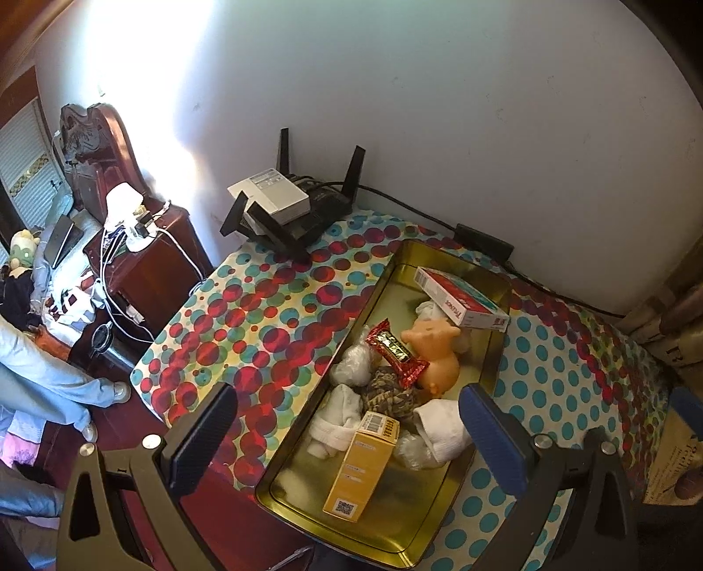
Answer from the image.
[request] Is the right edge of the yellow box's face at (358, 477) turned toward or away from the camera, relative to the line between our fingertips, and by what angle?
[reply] 15 degrees toward the camera
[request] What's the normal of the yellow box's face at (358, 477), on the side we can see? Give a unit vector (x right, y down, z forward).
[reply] (-0.24, -0.15, -0.96)
